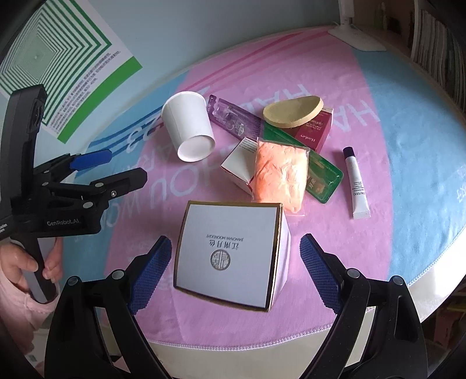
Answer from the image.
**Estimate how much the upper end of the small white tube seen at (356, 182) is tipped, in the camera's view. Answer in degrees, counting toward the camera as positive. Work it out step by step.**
Ends: upper (347, 146); lower (361, 218)
Axis, lower to upper (right, down, forward): x=-0.03, y=-0.96, z=0.27
Result: -13

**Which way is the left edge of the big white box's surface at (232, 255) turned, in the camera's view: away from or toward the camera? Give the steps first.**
Normal (right, down, forward): x=-0.34, y=-0.37, z=-0.87
Result: away from the camera

